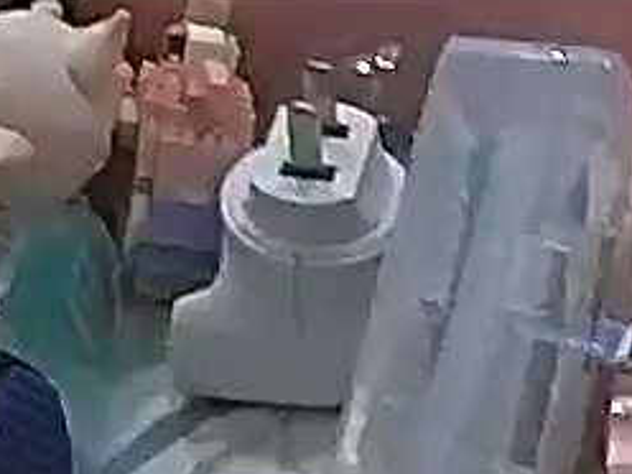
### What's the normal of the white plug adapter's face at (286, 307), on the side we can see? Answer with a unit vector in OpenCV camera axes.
(-0.19, 0.42, -0.89)

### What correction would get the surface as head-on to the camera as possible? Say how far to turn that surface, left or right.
turn it 14° right

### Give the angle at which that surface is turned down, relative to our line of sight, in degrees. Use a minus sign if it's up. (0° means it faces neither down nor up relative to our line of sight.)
28

